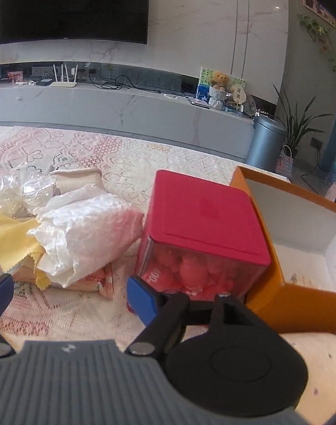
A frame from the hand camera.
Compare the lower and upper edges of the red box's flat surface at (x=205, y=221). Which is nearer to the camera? lower
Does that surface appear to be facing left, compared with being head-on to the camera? nope
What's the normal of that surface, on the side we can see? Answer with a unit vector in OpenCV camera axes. [0.24, -0.75, -0.61]
